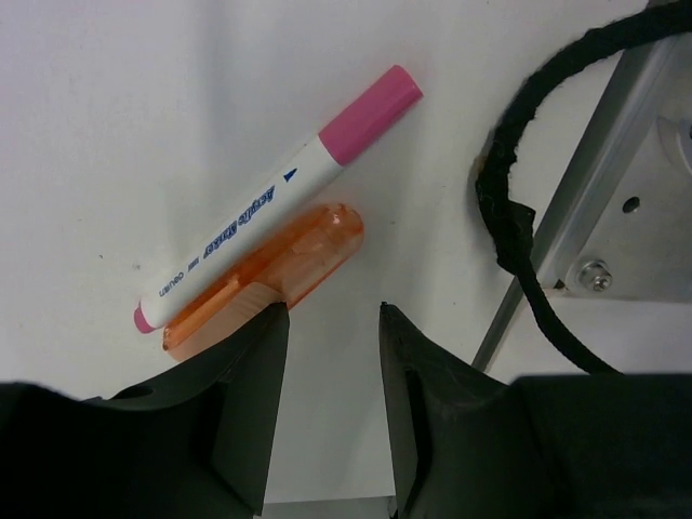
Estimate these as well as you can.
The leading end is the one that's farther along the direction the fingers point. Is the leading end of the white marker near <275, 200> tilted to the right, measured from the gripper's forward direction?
yep
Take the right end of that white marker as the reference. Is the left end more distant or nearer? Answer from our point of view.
more distant
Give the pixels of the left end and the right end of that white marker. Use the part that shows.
<137, 327> and <411, 78>
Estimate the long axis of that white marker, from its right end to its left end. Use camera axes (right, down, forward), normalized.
[-0.75, 0.61, 0.27]
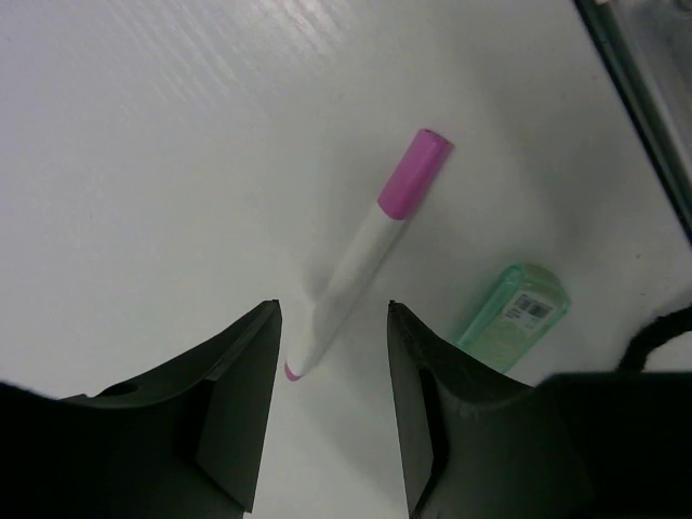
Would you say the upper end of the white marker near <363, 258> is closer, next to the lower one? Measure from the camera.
yep
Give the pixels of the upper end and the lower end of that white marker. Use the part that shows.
<435, 133> and <293, 381>
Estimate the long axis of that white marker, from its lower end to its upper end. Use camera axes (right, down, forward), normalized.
[0.41, -0.75, -0.51]
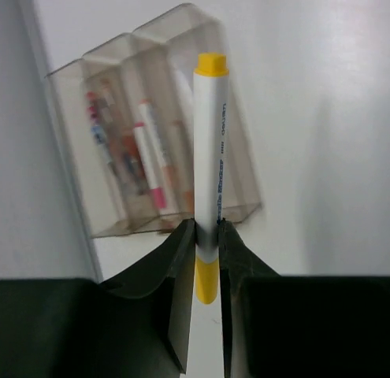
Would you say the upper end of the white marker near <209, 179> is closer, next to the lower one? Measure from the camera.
yep
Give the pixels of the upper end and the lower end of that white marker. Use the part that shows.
<211, 53> and <207, 303>
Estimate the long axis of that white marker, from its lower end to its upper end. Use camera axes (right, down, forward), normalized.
[-0.01, -0.86, -0.52]
